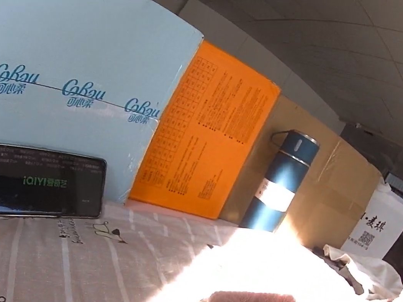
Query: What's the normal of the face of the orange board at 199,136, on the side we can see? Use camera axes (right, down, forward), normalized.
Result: x=0.36, y=0.21, z=-0.91
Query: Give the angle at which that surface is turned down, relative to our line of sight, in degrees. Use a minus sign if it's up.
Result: 10
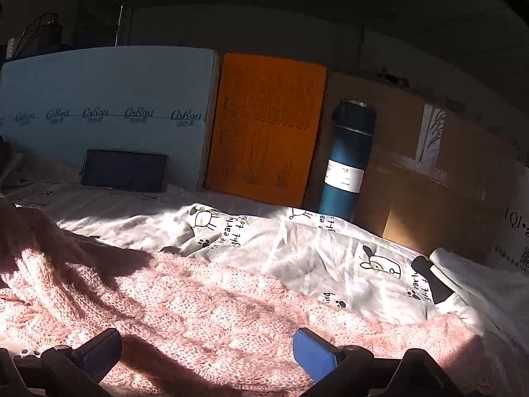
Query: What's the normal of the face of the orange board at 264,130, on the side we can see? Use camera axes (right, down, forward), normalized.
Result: x=-0.22, y=0.18, z=-0.96
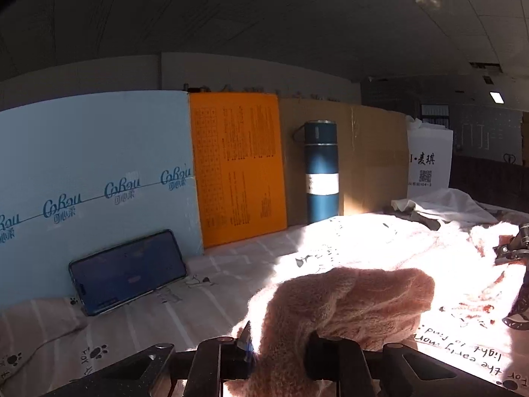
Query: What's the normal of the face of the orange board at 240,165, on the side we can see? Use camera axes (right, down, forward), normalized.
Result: x=0.46, y=0.09, z=-0.89
